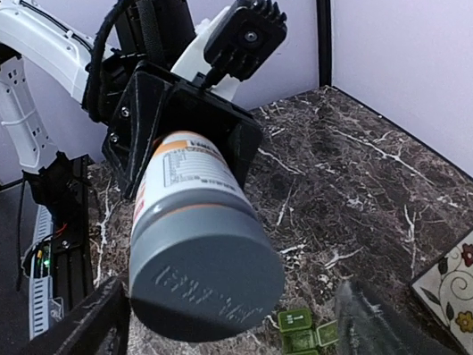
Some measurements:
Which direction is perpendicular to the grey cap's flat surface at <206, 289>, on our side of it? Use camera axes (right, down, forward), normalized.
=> [0.21, 0.37, -0.91]
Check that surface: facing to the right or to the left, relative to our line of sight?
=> right
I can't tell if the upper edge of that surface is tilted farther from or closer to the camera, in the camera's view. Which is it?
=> closer
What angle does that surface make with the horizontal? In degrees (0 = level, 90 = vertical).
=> 72°
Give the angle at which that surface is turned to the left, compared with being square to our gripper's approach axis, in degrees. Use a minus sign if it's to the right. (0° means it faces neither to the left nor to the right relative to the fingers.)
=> -12
